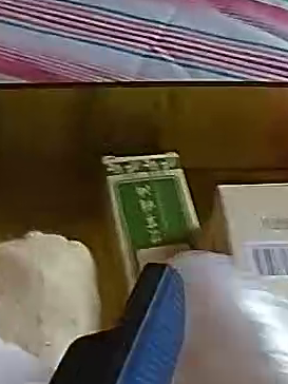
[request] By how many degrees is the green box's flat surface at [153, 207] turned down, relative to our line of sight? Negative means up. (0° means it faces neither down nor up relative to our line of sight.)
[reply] -36
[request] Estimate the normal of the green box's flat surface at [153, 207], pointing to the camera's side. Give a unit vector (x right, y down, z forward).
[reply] (-0.01, -0.61, -0.80)
